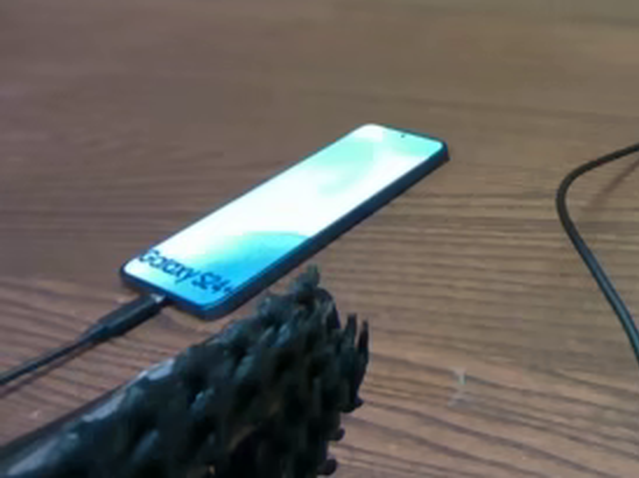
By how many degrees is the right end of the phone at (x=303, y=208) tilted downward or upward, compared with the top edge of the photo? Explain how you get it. Ends: right (x=433, y=127); left (x=144, y=308)
Result: up by 32 deg
